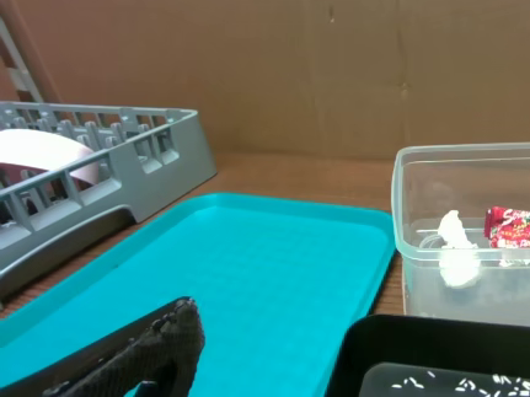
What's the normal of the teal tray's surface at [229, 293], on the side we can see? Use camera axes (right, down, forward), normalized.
[-0.18, -0.88, -0.44]
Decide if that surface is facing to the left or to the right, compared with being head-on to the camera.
Left
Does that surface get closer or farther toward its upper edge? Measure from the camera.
Farther
